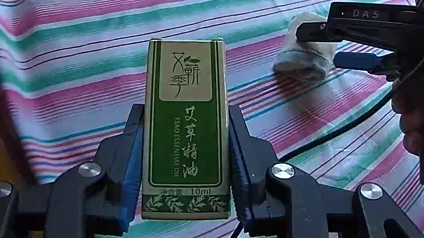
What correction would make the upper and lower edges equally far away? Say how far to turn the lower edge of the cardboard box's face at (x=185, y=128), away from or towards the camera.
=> Turn it away from the camera by 11°.
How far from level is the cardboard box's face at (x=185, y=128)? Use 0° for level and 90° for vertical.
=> 16°.
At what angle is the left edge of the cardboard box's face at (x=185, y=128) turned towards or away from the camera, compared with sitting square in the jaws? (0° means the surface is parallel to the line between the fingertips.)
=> Away by 2°.
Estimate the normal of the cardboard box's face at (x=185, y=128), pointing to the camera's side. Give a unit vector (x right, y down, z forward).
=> (0.06, -0.22, -0.97)
